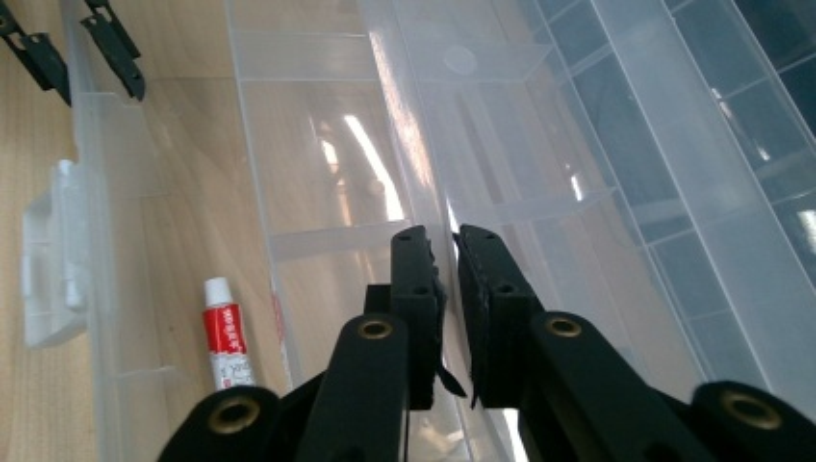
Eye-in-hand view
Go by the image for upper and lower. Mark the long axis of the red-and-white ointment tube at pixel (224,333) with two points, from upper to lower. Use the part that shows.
(215,278) and (234,389)
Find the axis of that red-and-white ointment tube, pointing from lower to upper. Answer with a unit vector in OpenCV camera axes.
[-0.28, -0.92, 0.27]
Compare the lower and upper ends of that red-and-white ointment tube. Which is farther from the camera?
The upper end
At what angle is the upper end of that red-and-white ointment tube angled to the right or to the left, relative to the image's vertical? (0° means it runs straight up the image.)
10° to the left
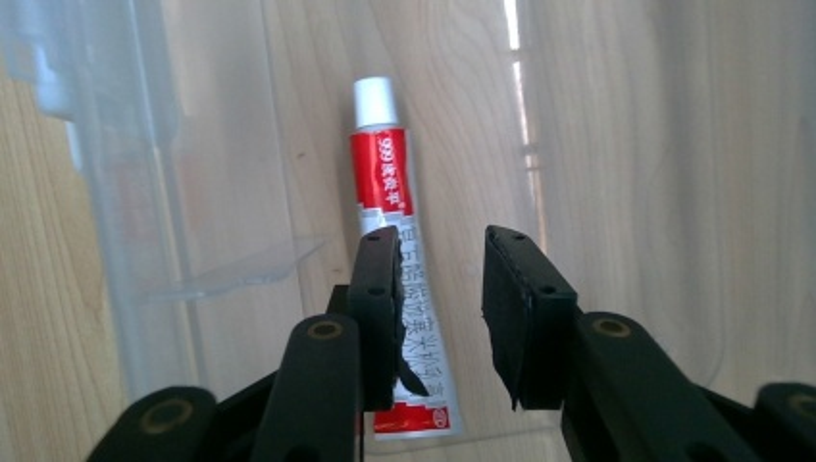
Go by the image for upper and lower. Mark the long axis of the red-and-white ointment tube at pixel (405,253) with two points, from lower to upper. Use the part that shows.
(452,434) and (361,79)
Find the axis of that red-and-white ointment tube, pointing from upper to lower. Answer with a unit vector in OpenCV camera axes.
[0.24, 0.95, 0.22]
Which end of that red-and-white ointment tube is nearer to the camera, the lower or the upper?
The upper end
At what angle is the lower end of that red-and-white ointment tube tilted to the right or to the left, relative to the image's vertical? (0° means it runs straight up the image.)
14° to the right
